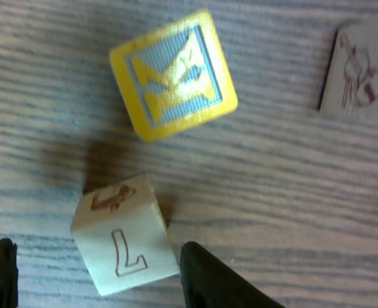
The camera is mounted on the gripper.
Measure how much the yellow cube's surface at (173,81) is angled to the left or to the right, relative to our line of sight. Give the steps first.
Normal (right, down, forward): (0.23, 0.23, -0.94)
Result: 10 degrees to the right
